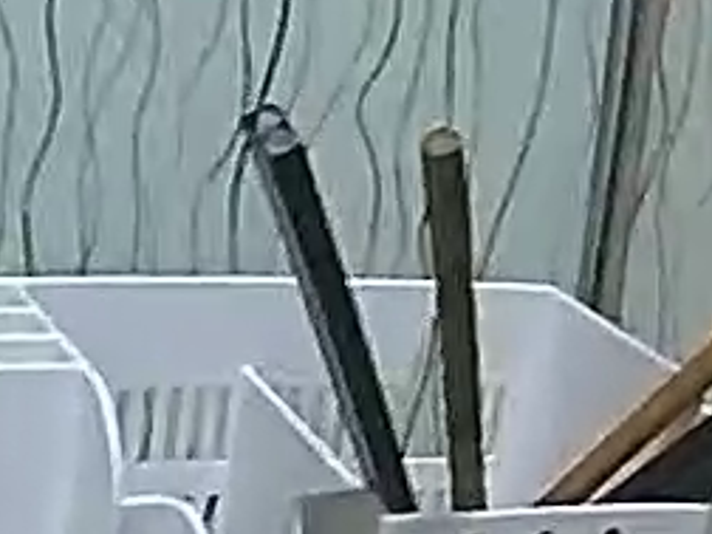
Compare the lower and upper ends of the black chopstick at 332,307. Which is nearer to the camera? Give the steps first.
Ends: lower 398,515; upper 261,102
Axis, upper to lower (right, down, forward): x=0.22, y=0.74, z=0.64
Result: upper
